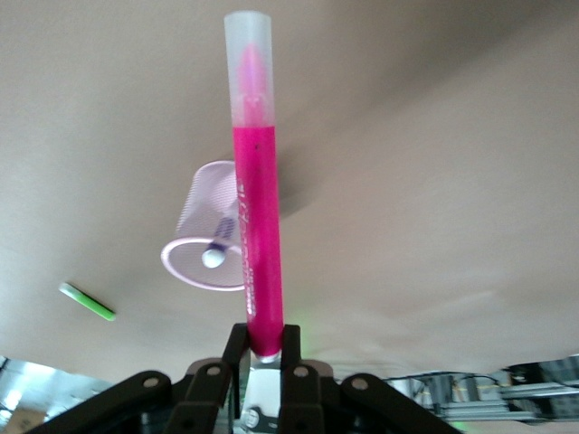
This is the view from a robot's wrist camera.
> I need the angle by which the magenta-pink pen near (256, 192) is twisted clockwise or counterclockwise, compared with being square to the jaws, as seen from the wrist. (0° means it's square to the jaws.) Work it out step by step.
Ends: lower (266, 361); upper (247, 11)
Axis, upper to lower (right, down, forward): (0.03, 0.95, 0.30)
Fingers: (0.00, -0.11, 0.99)
Result: Counterclockwise by 1 degree
